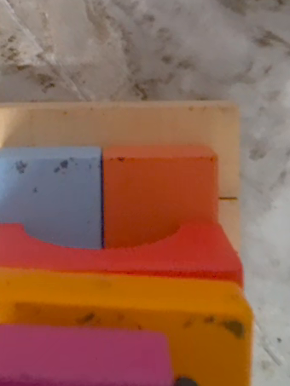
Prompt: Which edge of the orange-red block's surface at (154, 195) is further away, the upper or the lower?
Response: lower

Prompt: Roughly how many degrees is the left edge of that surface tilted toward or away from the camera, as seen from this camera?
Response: 4° toward

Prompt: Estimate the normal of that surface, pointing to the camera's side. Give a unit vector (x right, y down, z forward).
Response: x=0.05, y=0.20, z=-0.98

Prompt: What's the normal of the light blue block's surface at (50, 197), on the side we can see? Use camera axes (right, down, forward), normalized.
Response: x=0.04, y=0.22, z=-0.98

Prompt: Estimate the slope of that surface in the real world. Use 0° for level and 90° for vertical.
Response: 2°

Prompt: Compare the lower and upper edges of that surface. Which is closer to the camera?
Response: upper

